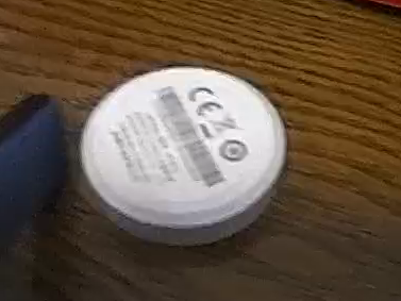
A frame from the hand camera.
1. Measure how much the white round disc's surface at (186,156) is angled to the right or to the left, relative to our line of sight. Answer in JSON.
{"direction": "left", "degrees": 7}
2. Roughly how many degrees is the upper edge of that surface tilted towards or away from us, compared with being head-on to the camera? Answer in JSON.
{"direction": "away", "degrees": 31}
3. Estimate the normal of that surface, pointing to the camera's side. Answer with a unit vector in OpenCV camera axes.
[-0.10, -0.52, -0.85]
